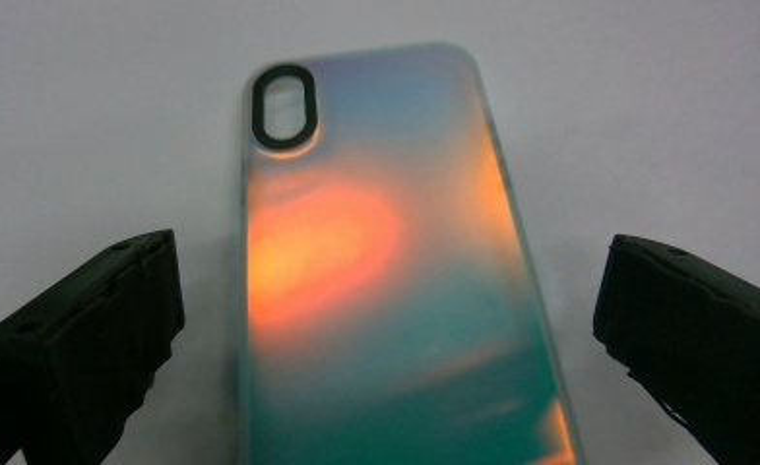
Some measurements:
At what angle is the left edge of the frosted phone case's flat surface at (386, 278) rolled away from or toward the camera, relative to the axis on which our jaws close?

3 degrees away

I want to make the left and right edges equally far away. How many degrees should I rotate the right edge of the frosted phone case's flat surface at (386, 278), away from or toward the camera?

Turn it 2 degrees toward the camera

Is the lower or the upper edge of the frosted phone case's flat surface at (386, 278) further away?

Upper

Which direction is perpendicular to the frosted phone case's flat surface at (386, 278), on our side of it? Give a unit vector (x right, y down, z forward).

[0.01, -0.36, -0.93]

